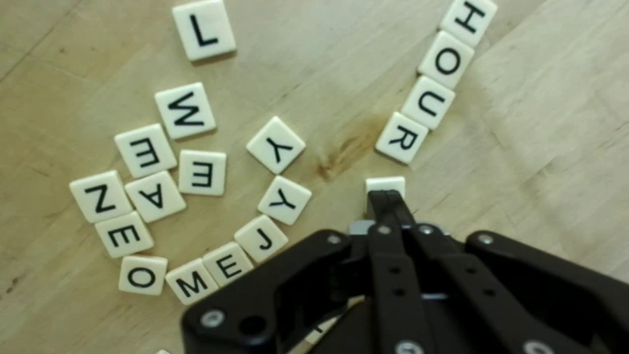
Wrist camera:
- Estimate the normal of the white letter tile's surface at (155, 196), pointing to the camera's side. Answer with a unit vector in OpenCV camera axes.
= (0.15, 0.33, -0.93)
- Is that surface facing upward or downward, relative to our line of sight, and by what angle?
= 23° downward
